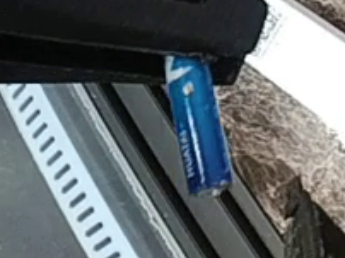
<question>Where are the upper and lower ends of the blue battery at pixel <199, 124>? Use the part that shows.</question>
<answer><183, 54> and <214, 195></answer>
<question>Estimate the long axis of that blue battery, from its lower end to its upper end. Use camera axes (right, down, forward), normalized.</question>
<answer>[-0.20, -0.96, 0.22]</answer>
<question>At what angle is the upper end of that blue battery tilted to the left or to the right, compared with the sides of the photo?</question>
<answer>Left by 13°.</answer>
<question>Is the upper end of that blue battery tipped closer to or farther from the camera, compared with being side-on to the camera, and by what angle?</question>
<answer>Farther by 13°.</answer>
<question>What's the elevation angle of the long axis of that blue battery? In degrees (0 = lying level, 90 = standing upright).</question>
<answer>11°.</answer>
